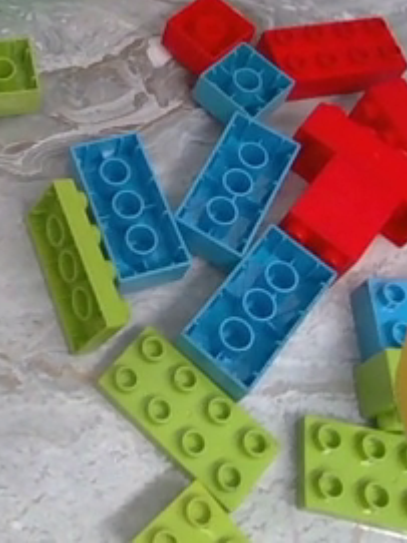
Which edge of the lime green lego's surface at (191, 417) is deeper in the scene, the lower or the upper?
The upper edge.
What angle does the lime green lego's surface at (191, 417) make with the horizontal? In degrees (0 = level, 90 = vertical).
1 degree.
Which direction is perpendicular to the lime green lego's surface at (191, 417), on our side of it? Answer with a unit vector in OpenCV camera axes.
[0.23, -0.36, -0.90]
